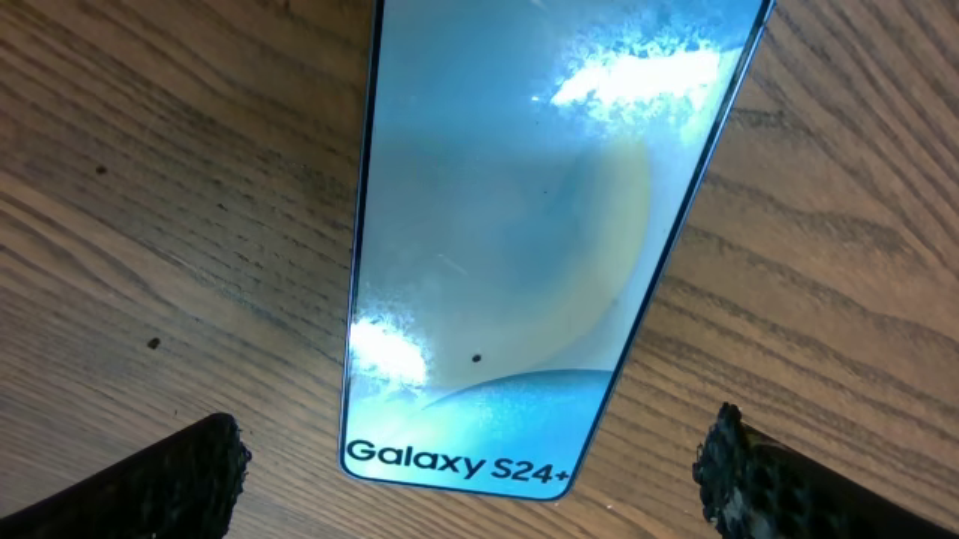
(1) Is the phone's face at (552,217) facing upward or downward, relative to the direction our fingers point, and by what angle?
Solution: downward by 3°
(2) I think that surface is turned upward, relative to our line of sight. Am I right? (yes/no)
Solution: no
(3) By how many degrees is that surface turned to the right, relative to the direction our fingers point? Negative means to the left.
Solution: 3
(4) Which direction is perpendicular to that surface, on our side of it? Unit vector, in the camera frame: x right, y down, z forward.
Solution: [0.05, 0.48, -0.88]
